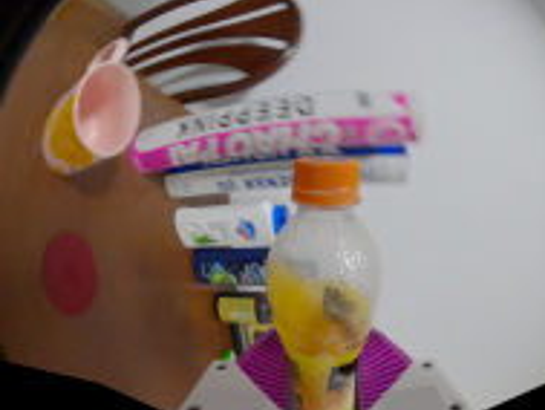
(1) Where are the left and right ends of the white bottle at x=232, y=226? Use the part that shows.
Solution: x=177, y=230 and x=287, y=223
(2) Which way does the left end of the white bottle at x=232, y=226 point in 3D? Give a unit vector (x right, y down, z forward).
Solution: (-0.97, 0.07, 0.22)
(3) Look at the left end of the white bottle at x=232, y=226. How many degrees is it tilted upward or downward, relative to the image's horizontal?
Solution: down by 4°
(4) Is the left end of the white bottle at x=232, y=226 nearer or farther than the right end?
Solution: farther
